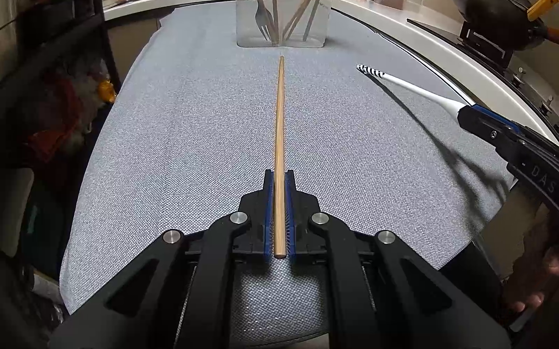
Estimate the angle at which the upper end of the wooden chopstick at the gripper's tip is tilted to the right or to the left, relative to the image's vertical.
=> Right by 1°.
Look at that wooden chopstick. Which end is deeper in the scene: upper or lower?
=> Upper.
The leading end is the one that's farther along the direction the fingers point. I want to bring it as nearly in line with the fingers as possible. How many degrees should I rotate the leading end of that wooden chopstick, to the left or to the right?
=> Turn it left by 1°.
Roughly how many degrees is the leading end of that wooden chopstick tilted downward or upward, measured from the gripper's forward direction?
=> Up by 22°.
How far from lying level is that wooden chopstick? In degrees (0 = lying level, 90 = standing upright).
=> 3°.
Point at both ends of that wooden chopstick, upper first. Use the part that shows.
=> 281,56 and 278,258
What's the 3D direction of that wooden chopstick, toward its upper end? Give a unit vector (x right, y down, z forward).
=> x=0.01, y=-0.78, z=0.62
